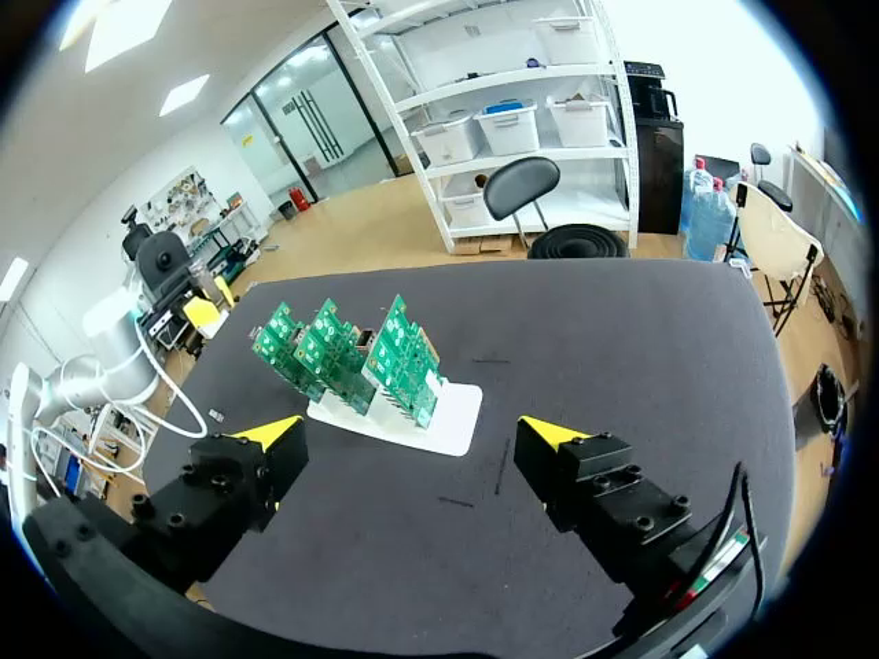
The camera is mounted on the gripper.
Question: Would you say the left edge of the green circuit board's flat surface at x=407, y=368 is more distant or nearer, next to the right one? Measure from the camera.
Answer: nearer

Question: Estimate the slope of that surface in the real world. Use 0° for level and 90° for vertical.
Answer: 90°

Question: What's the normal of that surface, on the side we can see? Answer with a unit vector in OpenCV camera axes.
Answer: [0.90, 0.04, -0.42]

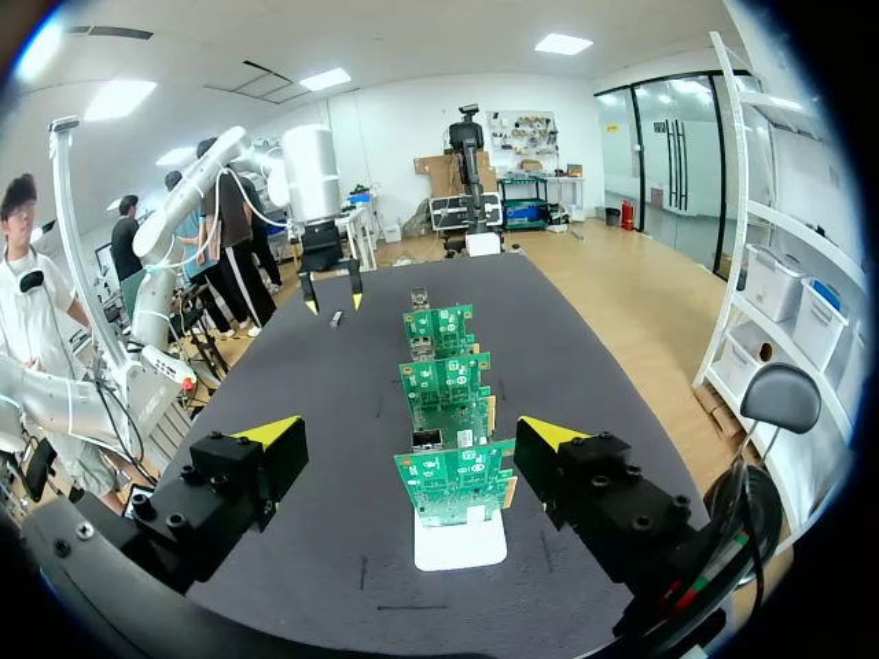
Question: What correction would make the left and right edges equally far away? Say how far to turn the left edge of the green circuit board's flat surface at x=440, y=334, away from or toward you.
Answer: turn it 5° away from me

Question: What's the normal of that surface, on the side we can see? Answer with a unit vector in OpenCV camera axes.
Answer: [0.07, 0.56, -0.83]

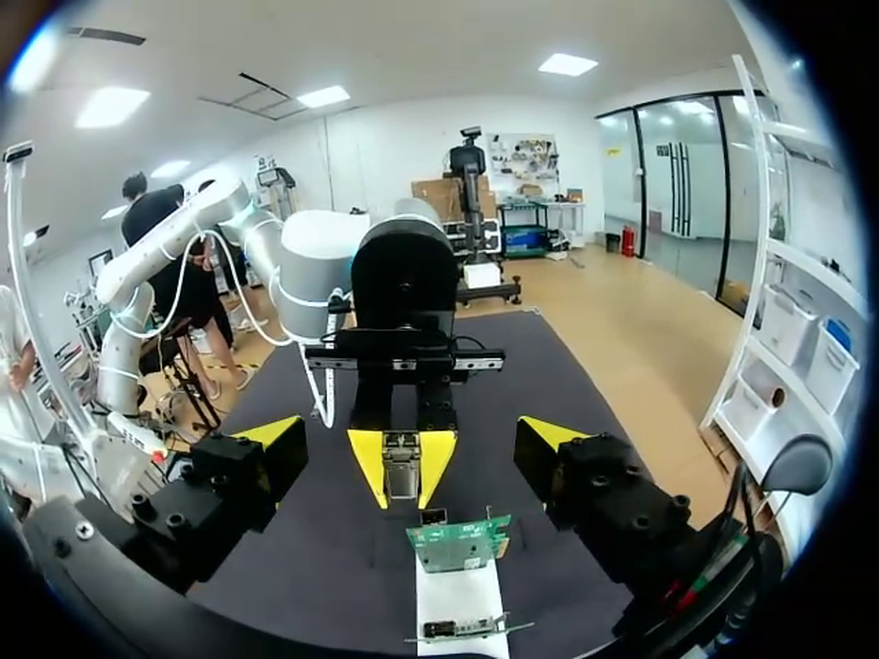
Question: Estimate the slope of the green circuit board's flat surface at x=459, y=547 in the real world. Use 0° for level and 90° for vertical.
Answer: 89°

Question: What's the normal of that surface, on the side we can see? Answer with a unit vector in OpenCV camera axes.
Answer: [0.09, 0.44, -0.89]

